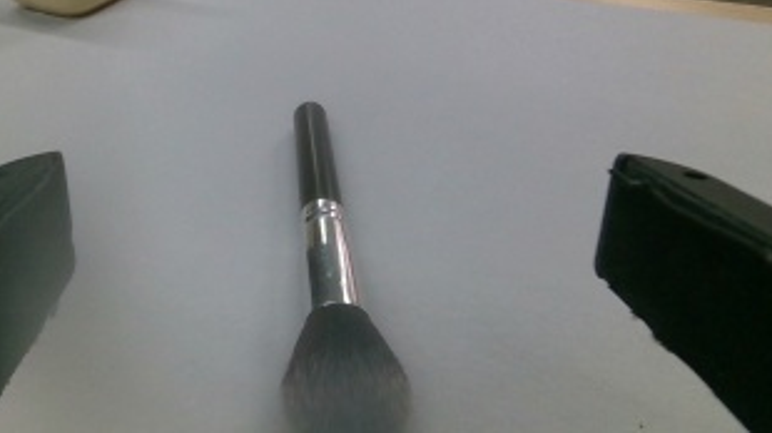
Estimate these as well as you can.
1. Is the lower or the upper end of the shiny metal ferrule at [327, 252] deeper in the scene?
upper
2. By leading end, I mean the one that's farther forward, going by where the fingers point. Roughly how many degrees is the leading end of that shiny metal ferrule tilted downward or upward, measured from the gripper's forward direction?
17° up
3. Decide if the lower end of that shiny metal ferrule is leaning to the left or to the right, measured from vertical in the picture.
right
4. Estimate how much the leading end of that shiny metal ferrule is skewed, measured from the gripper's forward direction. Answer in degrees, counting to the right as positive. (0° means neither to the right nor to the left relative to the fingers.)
-2
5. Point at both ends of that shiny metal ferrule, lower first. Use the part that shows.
[336, 307] and [320, 199]
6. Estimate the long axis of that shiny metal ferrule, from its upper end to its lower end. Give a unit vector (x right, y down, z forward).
x=0.19, y=0.69, z=-0.70
